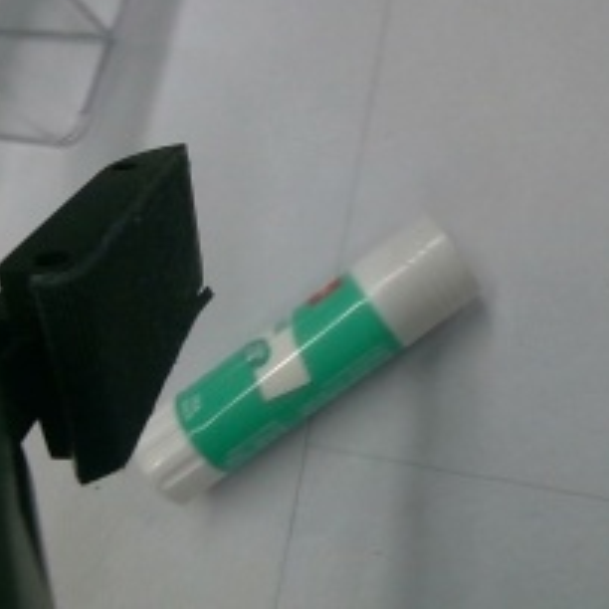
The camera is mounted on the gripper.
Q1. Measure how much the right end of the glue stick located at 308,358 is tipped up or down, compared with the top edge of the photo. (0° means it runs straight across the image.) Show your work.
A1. Ends: right 454,245; left 149,482
Result: Up by 38°.

